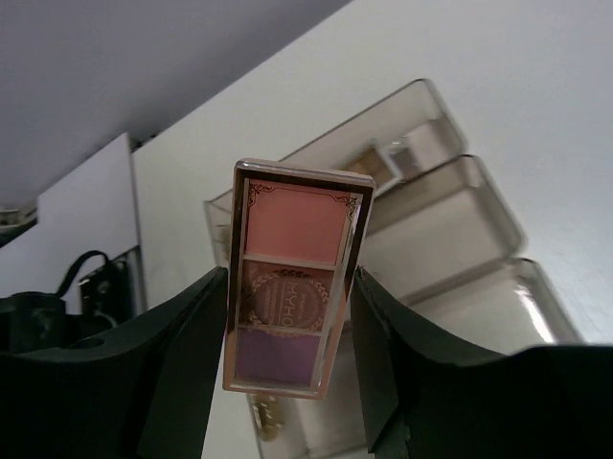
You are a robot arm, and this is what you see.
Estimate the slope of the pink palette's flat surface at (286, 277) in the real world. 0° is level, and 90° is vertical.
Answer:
48°.
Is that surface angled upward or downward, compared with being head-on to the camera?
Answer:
Down.
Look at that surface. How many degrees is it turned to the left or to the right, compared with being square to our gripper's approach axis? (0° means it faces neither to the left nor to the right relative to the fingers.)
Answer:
0°.
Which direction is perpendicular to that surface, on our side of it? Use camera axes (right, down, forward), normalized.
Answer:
(-0.01, 0.42, -0.91)
